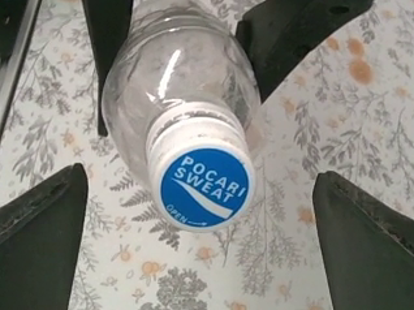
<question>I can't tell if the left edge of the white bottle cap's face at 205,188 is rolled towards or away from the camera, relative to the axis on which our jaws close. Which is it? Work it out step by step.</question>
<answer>Normal (right, down, forward): [0.15, 0.41, -0.90]
Line between the fingertips: [1.00, 0.00, 0.00]
Result: Towards.</answer>
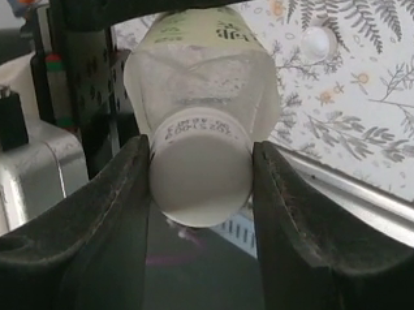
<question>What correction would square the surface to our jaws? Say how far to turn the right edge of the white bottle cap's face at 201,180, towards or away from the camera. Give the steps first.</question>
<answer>Normal (right, down, forward): [0.03, 0.37, -0.93]
Line between the fingertips: [1.00, 0.01, -0.01]
Result: Turn it towards the camera by 2°.</answer>
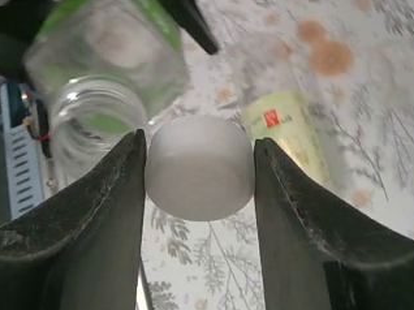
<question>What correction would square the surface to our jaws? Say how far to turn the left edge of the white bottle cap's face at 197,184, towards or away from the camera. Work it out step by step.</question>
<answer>Normal (right, down, forward): [-0.02, 0.62, -0.78]
Line between the fingertips: [1.00, 0.00, 0.00]
Result: Turn it towards the camera by 1°.</answer>
